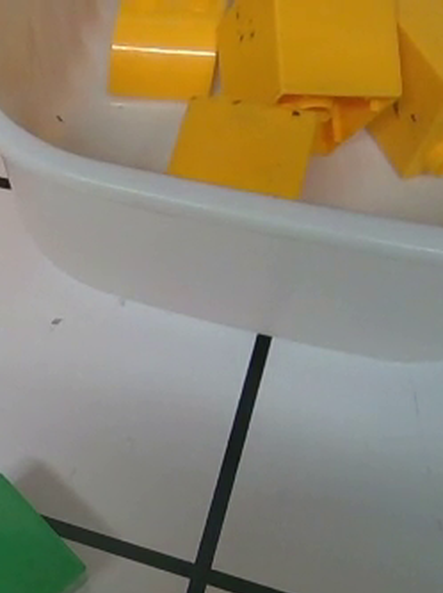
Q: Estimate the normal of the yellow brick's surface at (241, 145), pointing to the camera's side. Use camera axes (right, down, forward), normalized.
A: [0.12, -0.50, -0.86]
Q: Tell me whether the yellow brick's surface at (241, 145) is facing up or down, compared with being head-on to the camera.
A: up
